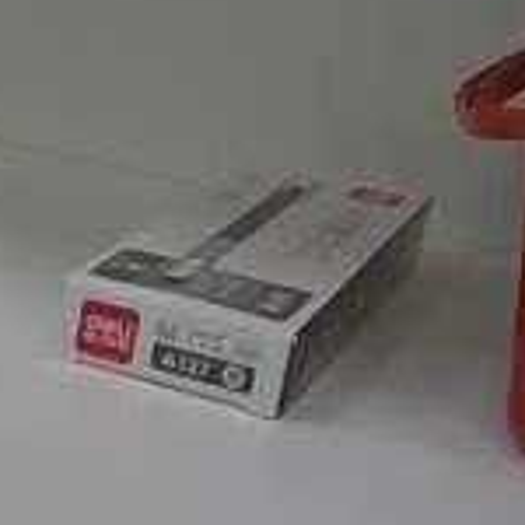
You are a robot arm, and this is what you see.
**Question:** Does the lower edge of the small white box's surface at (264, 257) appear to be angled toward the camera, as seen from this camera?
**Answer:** yes

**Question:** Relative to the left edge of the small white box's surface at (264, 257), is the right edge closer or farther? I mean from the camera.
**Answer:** farther

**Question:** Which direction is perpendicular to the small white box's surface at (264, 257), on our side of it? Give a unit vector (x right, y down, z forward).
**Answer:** (0.19, -0.93, -0.31)

